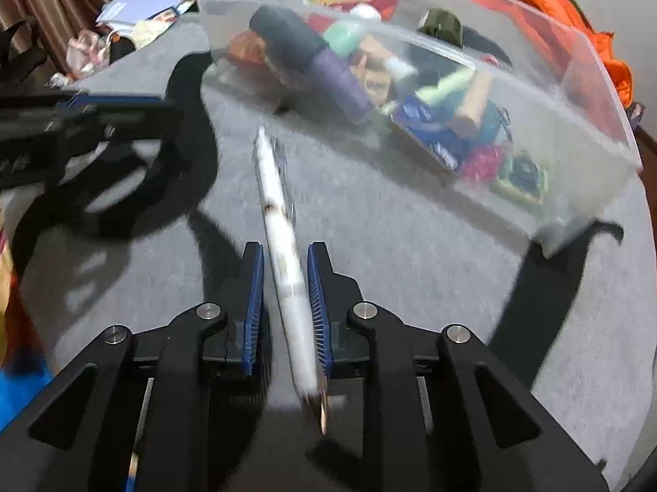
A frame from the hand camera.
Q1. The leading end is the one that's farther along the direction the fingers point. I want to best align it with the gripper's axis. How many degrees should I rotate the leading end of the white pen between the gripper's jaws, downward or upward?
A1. Turn it 33° downward

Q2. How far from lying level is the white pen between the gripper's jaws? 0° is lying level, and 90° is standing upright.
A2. 2°

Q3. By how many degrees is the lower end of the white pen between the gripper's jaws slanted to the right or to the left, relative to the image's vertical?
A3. 11° to the right

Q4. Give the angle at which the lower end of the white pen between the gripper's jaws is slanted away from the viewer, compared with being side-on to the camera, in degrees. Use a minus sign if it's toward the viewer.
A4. -29

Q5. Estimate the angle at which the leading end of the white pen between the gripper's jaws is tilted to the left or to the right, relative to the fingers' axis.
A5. 11° to the left

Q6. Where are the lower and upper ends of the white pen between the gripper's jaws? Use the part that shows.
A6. [321, 434] and [260, 126]

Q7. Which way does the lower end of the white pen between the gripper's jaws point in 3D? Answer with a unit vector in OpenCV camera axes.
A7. [0.25, 0.86, -0.45]

